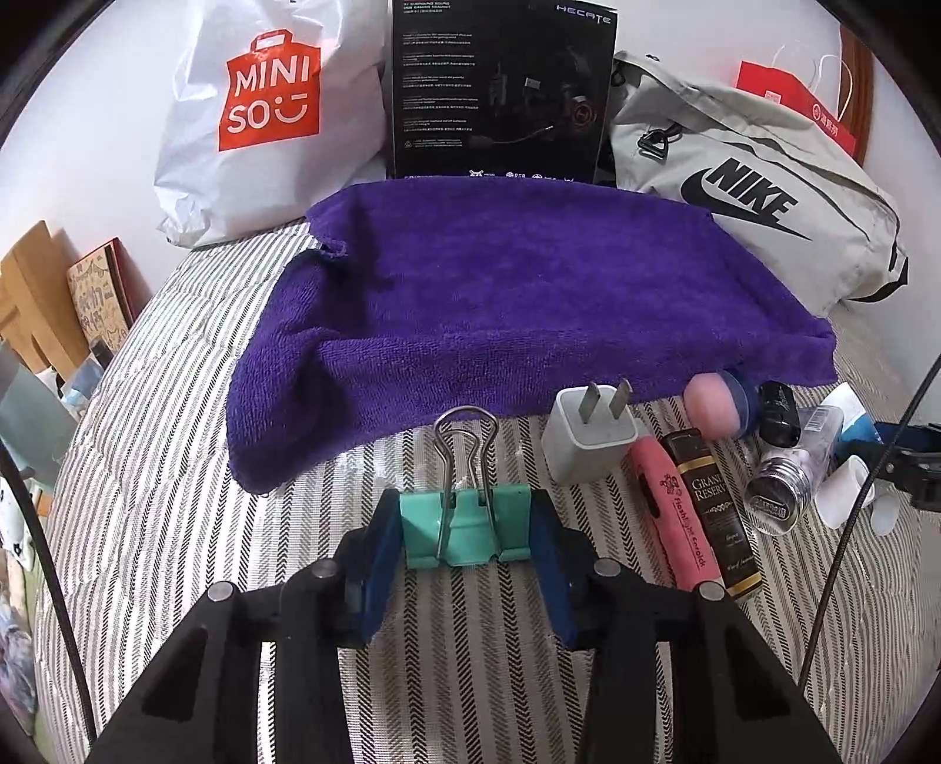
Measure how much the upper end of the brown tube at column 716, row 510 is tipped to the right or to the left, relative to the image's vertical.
left by 23 degrees

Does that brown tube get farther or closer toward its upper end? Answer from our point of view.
farther

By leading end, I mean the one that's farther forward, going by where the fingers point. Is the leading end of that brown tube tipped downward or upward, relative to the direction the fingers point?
up

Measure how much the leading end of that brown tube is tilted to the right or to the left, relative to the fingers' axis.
left by 12 degrees

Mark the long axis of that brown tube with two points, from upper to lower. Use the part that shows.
column 677, row 428 and column 748, row 596

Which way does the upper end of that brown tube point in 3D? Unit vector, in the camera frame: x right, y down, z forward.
x=-0.18, y=-0.73, z=0.66

